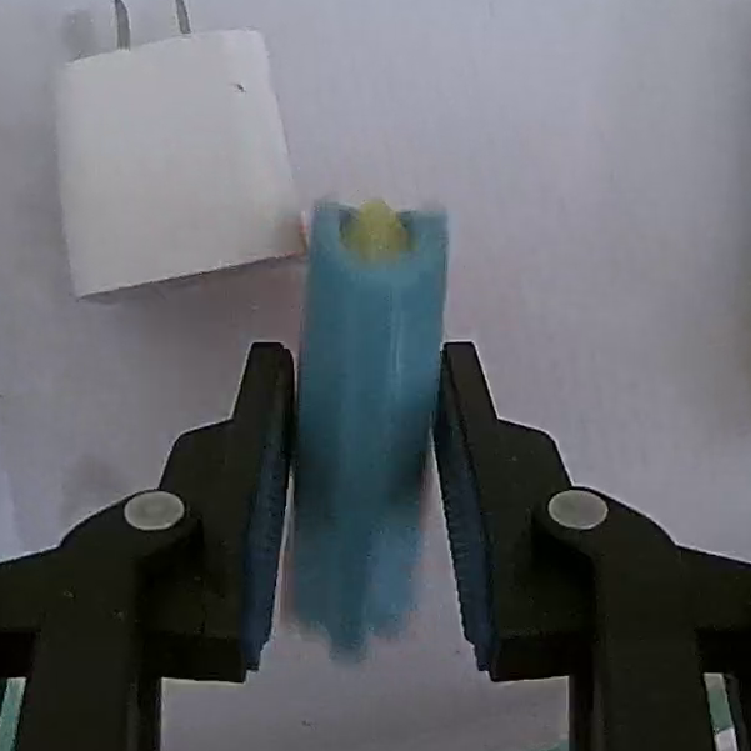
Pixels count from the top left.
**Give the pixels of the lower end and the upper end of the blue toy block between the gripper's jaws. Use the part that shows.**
(349,660) and (377,201)

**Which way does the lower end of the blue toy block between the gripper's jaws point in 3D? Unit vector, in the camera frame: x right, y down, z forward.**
[-0.06, 0.98, 0.20]

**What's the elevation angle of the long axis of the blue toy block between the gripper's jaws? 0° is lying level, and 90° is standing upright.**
8 degrees

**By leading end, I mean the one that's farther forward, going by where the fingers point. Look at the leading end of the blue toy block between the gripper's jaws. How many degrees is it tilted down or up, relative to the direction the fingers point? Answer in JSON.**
{"direction": "up", "degrees": 71}

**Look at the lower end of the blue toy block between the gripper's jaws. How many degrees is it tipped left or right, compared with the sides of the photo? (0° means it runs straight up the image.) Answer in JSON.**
{"direction": "left", "degrees": 4}

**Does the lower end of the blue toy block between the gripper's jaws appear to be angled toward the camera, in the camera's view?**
no

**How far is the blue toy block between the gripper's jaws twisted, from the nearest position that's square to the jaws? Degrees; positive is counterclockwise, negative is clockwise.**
-3

